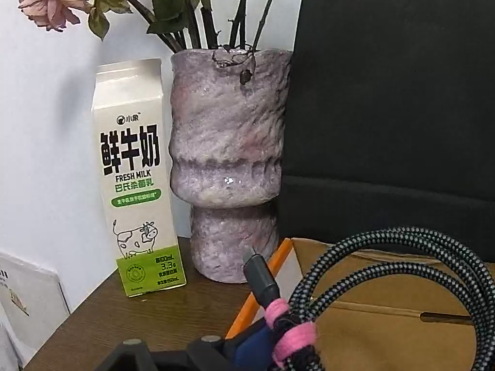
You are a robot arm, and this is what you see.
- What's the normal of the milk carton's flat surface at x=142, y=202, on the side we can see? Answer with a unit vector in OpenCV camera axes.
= x=0.28, y=0.28, z=-0.92
